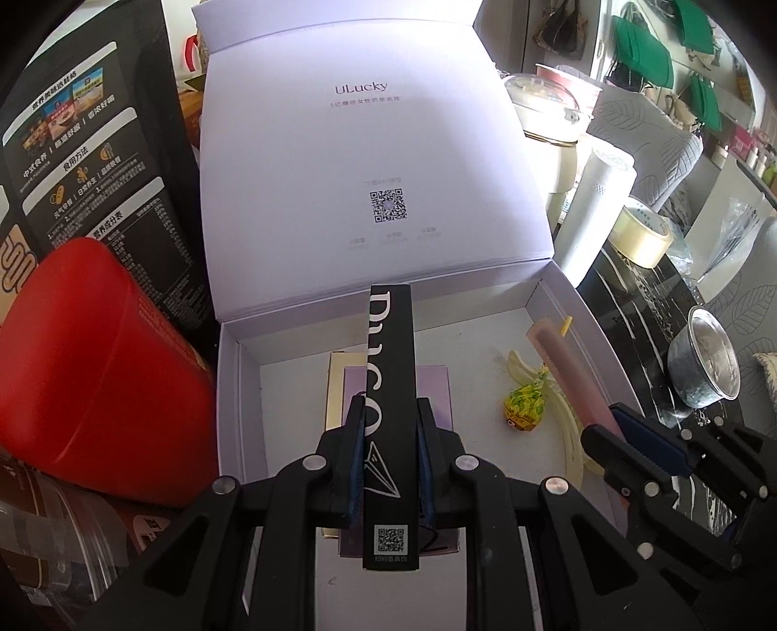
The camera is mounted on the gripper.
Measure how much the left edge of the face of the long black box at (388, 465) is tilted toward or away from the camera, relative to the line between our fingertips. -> 1 deg away from the camera
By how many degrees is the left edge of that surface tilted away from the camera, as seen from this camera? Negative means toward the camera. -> 0
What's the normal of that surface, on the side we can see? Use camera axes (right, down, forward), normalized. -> (0.00, -0.56, -0.83)
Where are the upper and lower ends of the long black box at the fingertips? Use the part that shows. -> (392, 284) and (389, 571)
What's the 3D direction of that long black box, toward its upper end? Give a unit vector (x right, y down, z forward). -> (0.01, -0.83, 0.55)
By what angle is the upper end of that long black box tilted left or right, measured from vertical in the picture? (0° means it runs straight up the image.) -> 1 deg right
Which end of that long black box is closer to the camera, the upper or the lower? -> The lower end
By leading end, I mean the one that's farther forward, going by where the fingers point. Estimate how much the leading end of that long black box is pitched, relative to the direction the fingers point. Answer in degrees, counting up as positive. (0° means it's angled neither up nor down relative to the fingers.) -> 44
